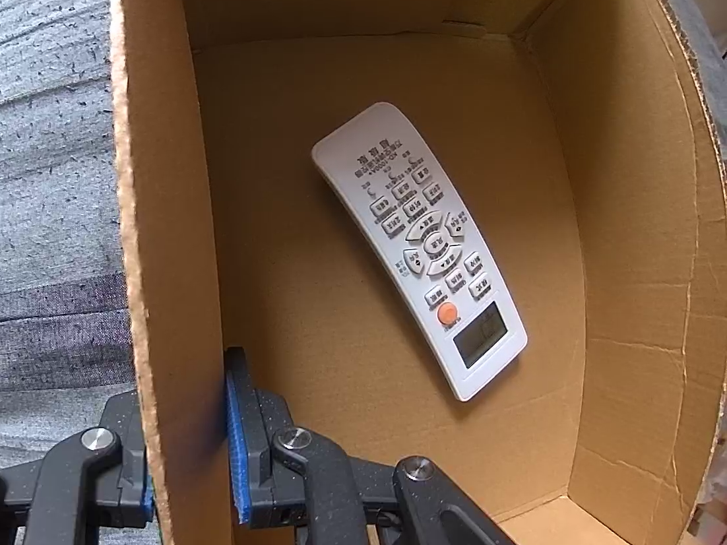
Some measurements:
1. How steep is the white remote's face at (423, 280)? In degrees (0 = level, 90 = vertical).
6°
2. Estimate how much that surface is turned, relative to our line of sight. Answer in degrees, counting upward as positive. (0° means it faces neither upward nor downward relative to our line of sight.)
-4
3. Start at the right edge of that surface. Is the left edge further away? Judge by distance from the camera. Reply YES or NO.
NO
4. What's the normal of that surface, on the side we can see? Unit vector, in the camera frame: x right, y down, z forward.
x=0.33, y=0.05, z=-0.94
